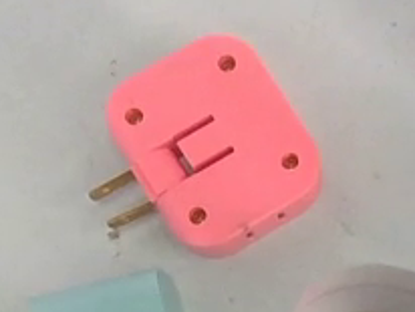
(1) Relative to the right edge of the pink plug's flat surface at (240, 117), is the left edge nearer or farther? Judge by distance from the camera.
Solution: farther
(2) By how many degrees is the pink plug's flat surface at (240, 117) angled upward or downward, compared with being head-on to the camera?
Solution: up by 24 deg
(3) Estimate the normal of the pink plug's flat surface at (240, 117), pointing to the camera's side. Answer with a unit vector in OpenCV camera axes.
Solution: [-0.21, -0.36, -0.91]
